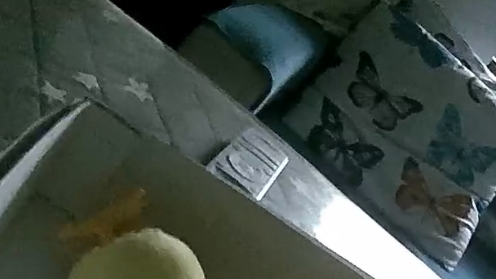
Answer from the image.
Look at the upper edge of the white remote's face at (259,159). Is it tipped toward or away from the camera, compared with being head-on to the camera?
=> Away from the camera
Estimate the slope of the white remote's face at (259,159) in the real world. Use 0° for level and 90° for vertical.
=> 1°
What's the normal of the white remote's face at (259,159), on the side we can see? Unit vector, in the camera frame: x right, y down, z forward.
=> (0.56, -0.72, -0.40)
